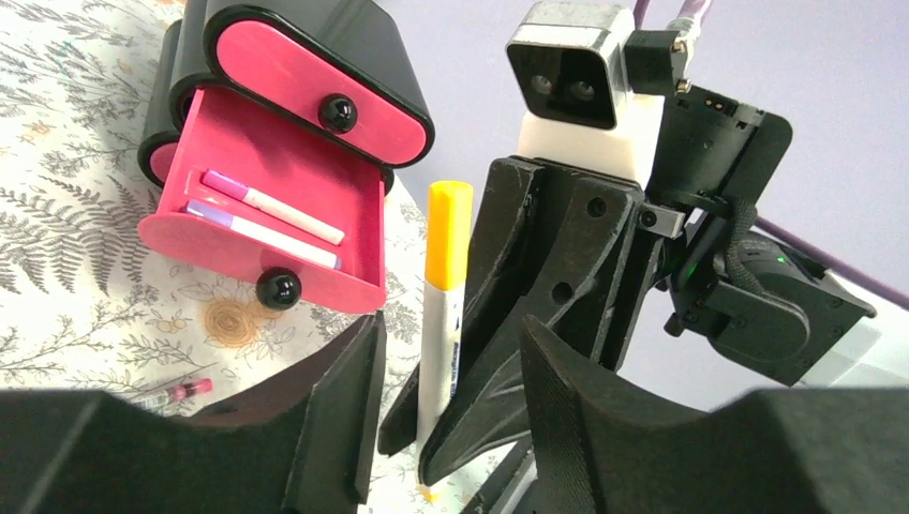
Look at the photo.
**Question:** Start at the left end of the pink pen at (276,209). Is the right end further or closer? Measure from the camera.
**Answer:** Further

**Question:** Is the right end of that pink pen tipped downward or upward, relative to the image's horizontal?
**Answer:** Downward

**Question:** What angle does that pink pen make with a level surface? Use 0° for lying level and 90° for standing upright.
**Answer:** 0°

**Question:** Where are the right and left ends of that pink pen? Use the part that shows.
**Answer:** (342,239) and (203,175)

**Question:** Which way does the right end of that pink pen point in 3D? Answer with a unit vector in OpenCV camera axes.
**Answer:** x=0.70, y=0.37, z=0.61

